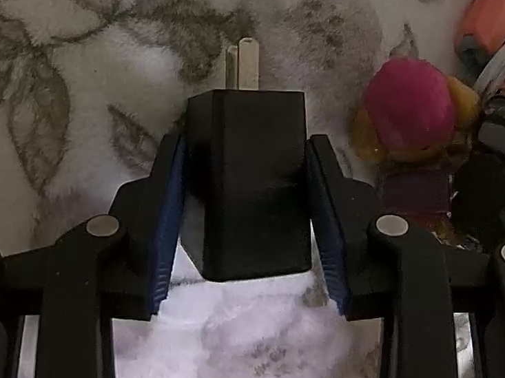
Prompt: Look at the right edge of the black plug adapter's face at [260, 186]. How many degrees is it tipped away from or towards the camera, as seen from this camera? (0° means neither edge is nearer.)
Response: 22° away

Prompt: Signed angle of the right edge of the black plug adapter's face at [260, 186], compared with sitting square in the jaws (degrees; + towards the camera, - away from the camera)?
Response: -19

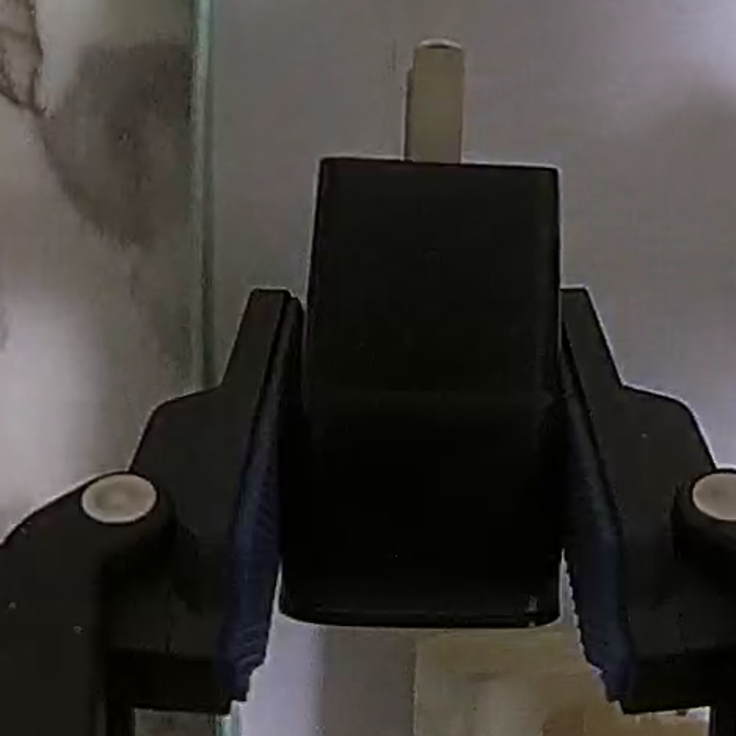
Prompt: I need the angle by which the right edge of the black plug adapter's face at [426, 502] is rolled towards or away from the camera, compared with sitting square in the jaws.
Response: 0°

